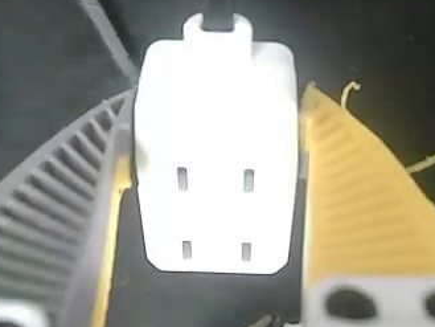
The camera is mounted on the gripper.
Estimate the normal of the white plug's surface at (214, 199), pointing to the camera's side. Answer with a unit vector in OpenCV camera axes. (-0.07, 0.68, -0.73)
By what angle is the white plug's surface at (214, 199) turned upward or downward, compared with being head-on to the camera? 46 degrees downward
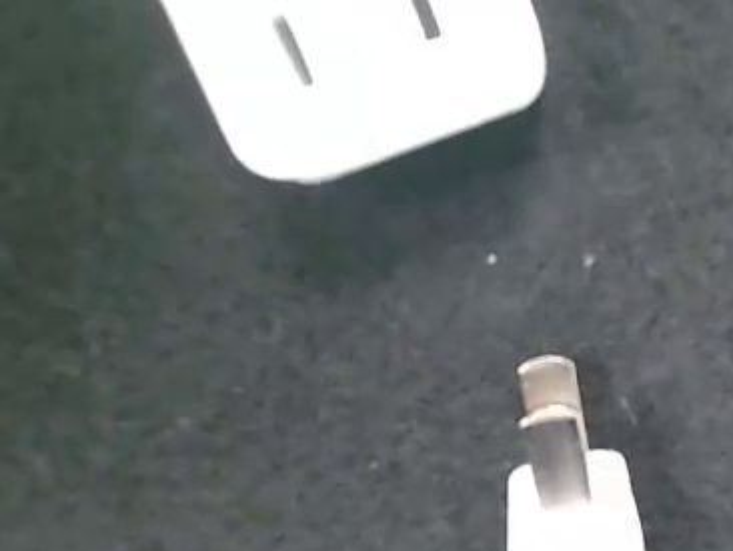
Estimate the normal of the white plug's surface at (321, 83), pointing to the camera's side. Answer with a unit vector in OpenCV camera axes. (-0.17, 0.37, -0.91)
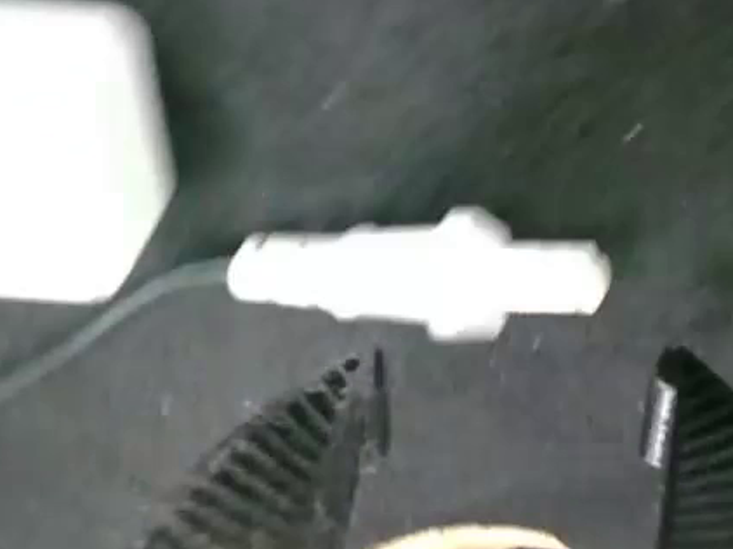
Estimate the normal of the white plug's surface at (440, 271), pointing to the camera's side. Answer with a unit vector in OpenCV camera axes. (-0.16, 0.66, -0.73)
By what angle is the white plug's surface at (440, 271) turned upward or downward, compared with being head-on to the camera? 42 degrees downward
